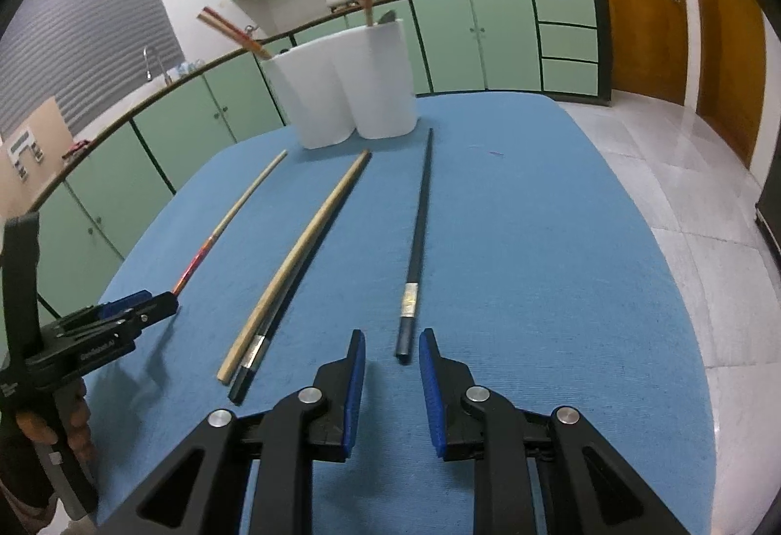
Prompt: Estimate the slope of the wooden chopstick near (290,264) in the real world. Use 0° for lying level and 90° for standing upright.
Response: 1°

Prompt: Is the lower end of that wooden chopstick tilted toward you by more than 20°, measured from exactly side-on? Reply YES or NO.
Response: YES

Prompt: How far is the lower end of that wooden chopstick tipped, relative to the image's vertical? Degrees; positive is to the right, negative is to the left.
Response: -33

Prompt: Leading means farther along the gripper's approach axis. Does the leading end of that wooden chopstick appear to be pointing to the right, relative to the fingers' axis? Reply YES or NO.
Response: YES

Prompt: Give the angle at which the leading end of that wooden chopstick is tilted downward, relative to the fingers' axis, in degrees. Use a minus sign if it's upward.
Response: -37

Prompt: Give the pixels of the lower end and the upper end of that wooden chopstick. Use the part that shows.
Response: (222,382) and (369,152)

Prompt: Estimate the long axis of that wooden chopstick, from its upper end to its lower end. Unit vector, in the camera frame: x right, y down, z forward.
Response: x=-0.32, y=0.76, z=-0.57

